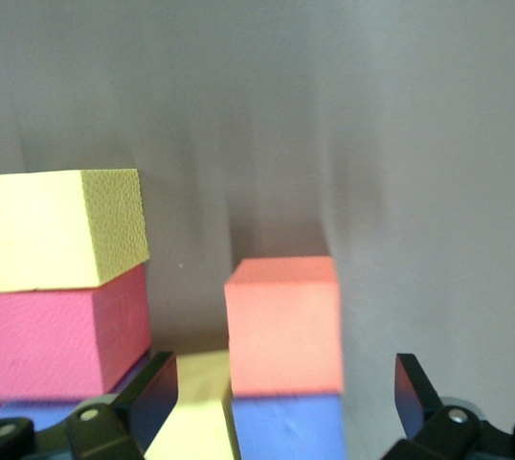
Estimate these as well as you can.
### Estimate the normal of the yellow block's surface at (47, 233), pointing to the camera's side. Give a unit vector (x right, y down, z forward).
[-0.11, 0.18, -0.98]

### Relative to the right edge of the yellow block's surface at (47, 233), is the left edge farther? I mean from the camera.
Yes

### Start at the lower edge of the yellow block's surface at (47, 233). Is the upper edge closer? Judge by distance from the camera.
Yes

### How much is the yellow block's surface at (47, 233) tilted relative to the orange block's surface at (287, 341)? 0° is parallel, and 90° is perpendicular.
4 degrees

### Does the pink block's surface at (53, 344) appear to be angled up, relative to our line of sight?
No

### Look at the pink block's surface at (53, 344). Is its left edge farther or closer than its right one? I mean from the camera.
Farther

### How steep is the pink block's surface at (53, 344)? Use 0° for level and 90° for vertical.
3 degrees

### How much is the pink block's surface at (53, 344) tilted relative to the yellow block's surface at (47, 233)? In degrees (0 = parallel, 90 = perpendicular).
2 degrees

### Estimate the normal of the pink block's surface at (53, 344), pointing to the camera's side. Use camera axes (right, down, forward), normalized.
[-0.12, 0.14, -0.98]

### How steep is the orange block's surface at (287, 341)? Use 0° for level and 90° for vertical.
3 degrees

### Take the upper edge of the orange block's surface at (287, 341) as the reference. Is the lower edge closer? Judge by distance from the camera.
No

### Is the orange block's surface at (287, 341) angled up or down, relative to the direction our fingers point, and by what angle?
2 degrees down

